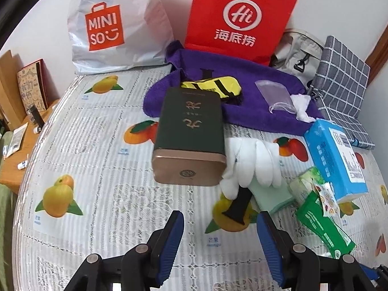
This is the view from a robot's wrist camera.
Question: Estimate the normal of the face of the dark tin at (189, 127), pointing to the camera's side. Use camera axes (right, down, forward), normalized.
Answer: [0.12, -0.58, -0.81]

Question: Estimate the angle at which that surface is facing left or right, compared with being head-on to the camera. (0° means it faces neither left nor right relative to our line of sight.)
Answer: 8 degrees right

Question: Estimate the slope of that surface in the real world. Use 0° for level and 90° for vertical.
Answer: 1 degree

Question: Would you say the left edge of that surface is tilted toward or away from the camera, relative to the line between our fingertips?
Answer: Toward

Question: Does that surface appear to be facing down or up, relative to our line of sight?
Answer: Up

